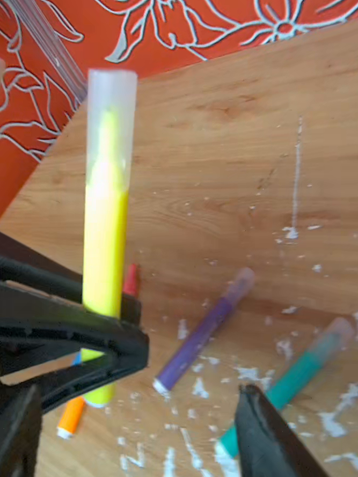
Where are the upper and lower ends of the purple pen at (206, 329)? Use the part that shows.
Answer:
(252, 270) and (157, 390)
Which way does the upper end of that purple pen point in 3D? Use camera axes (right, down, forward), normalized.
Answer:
[0.66, -0.72, 0.21]
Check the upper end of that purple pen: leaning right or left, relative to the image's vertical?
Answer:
right
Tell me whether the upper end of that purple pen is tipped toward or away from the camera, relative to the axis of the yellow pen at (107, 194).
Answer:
away from the camera
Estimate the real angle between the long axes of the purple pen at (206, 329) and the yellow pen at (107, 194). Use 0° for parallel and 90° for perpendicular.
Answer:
48 degrees
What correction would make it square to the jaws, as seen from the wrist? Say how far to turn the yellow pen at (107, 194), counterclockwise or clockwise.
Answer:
turn it 5 degrees counterclockwise
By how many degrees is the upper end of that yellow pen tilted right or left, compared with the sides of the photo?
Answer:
3 degrees right
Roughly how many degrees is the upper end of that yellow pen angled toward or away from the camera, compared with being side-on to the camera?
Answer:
18 degrees toward the camera
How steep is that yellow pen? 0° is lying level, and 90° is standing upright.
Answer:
47 degrees
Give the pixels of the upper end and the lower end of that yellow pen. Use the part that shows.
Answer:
(114, 69) and (100, 317)
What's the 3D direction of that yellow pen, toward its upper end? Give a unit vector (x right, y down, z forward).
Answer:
[0.12, -0.92, -0.36]
